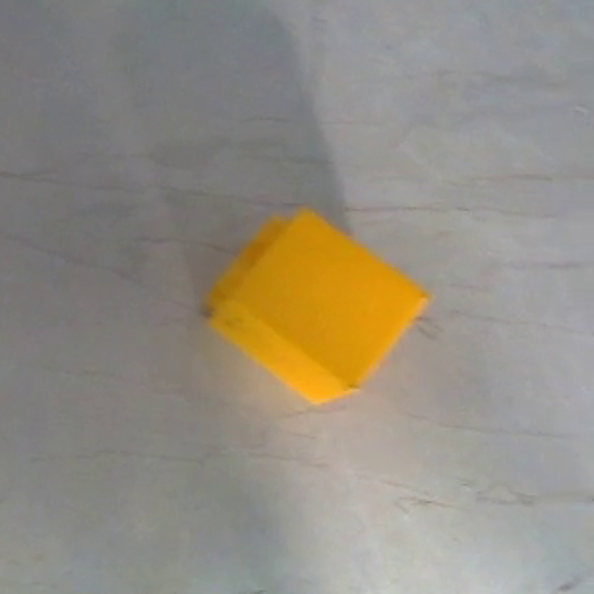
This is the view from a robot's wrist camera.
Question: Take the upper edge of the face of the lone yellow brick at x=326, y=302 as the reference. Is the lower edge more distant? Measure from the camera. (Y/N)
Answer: N

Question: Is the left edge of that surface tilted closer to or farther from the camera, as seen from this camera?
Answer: closer to the camera

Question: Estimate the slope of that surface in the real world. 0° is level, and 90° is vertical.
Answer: 0°

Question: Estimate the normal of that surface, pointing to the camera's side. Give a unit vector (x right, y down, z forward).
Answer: (0.27, -0.23, -0.94)

